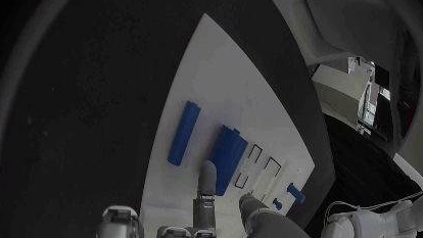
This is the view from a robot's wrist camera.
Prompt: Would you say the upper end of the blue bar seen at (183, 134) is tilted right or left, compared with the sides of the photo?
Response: right

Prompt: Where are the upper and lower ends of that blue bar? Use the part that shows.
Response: (195, 104) and (172, 164)

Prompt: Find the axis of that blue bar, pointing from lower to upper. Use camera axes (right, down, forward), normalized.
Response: x=0.47, y=-0.88, z=0.01

